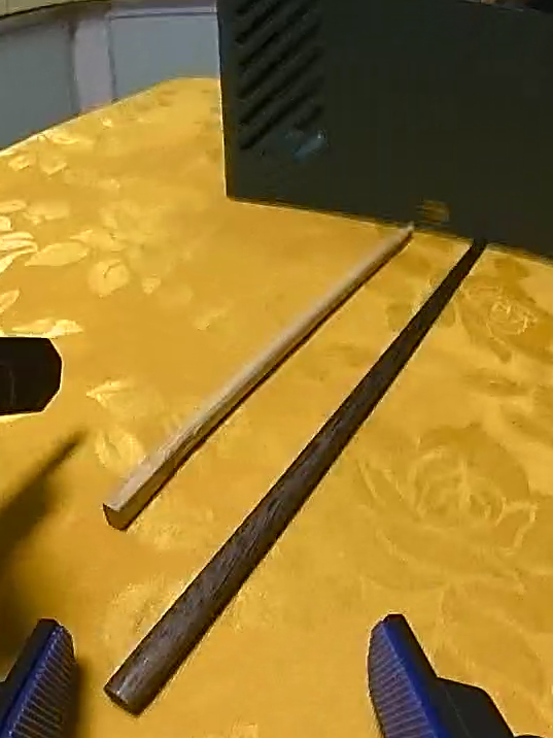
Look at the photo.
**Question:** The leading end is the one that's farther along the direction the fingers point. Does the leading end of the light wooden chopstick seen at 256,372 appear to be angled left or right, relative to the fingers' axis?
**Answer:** Right

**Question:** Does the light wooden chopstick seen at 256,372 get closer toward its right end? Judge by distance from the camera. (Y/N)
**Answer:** N

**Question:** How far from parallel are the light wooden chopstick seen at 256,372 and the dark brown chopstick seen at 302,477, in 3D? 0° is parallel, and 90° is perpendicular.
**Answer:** 1 degree

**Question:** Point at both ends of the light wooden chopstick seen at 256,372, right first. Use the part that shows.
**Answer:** 408,229 and 106,518

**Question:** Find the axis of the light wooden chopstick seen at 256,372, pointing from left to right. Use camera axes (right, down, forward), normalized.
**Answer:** x=0.51, y=-0.51, z=0.69

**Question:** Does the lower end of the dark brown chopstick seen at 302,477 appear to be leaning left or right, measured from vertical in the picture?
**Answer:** Left

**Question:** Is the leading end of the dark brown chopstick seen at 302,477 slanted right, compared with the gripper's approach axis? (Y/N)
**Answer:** Y

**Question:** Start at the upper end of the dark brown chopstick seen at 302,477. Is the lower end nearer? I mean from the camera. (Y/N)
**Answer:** Y

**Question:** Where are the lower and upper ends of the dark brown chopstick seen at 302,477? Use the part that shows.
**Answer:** 117,705 and 479,244

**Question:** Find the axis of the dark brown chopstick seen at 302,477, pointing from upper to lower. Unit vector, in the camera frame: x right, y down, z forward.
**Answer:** x=-0.50, y=0.50, z=-0.71

